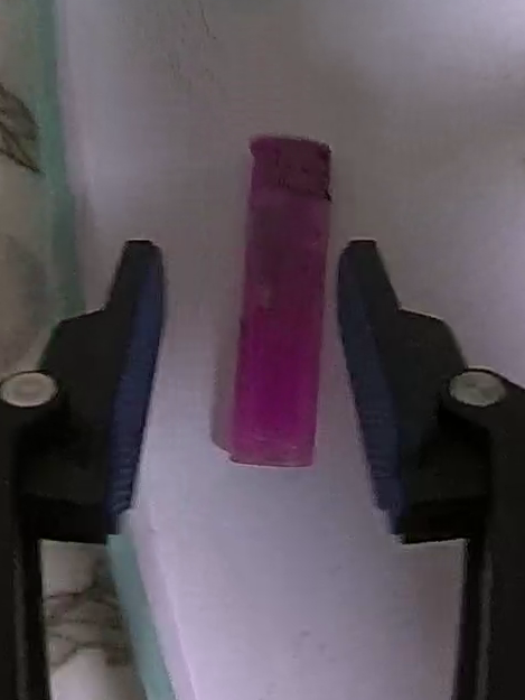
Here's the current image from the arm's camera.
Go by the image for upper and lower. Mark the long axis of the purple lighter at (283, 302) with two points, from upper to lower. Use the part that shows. (292, 137) and (273, 466)
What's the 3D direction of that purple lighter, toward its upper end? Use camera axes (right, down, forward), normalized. x=0.06, y=-1.00, z=0.04
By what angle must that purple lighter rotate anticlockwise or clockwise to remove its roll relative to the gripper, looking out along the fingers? Turn it anticlockwise by 5°
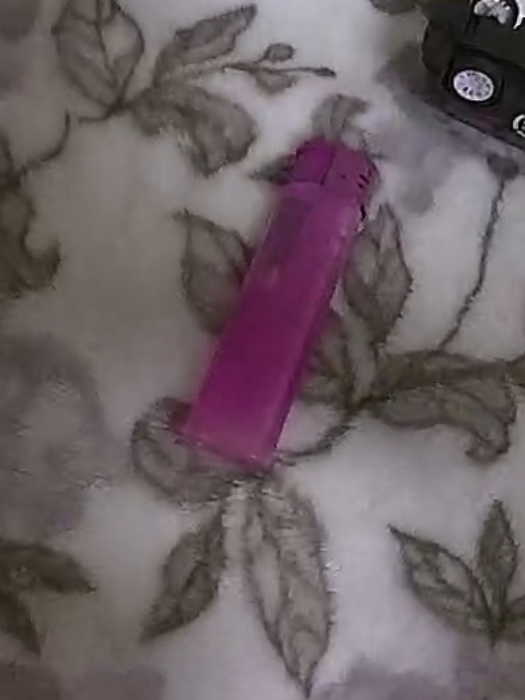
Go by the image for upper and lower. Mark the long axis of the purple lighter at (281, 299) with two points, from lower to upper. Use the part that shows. (221, 456) and (342, 143)
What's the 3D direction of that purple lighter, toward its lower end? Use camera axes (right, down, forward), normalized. x=-0.34, y=0.88, z=-0.32
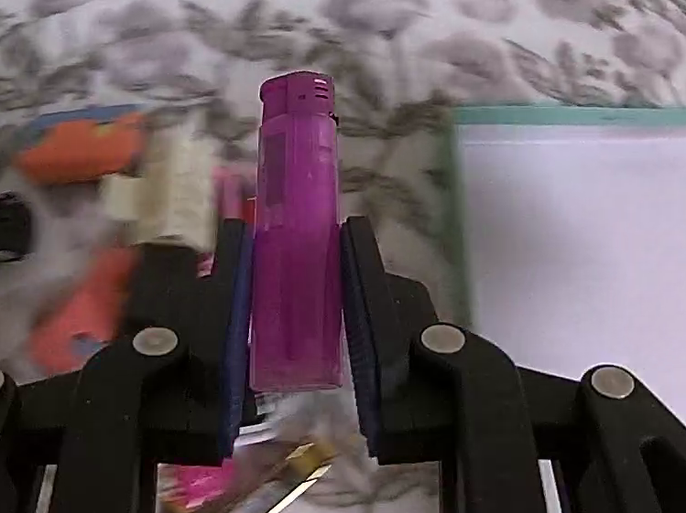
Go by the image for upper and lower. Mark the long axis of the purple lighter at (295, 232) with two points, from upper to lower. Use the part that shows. (297, 71) and (293, 391)
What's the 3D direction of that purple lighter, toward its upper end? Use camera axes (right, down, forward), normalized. x=-0.03, y=-0.96, z=0.29
